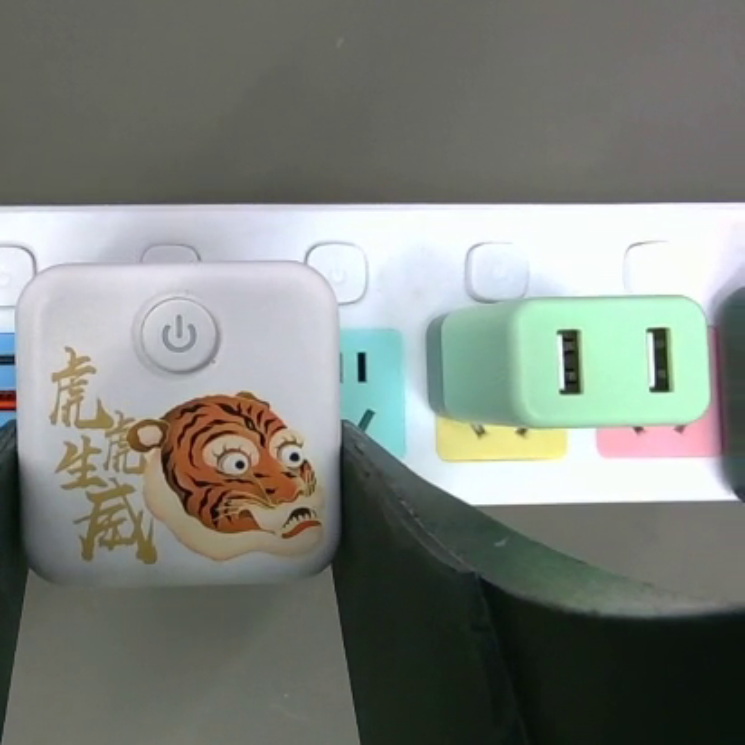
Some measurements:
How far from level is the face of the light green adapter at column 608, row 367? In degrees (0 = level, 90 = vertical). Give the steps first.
Normal (right, down, forward): x=0.33, y=-0.01, z=-0.94
Up: x=0.26, y=0.01, z=-0.97
Result: 4 degrees
